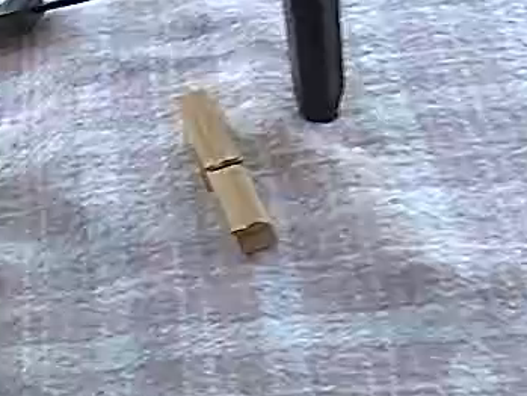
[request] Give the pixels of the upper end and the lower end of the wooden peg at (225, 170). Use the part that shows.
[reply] (187, 89) and (260, 252)
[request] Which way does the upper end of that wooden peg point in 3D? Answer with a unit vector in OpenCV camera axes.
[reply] (-0.30, -0.72, 0.63)
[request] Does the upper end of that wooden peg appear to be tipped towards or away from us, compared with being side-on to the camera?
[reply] Away
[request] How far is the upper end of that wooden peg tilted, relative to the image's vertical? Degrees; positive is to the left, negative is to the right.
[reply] 24
